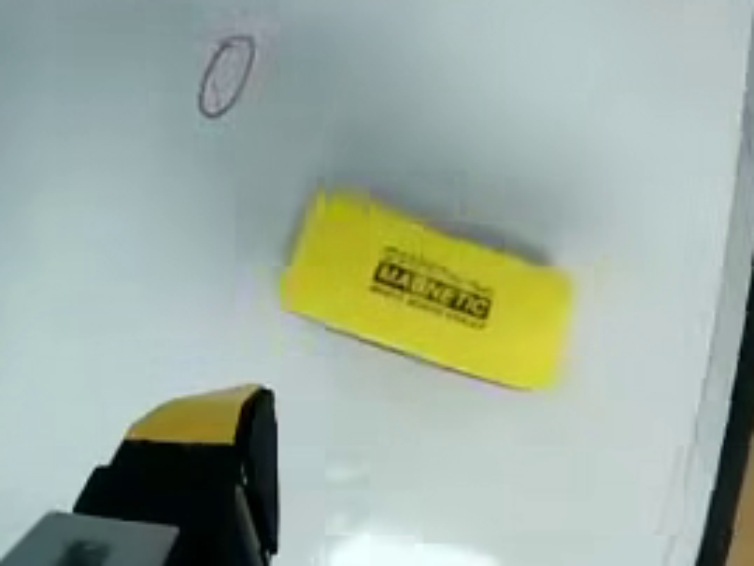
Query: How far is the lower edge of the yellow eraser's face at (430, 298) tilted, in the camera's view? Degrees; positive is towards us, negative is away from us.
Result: 4
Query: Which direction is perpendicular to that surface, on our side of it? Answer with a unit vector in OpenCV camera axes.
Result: (0.02, -0.10, -1.00)
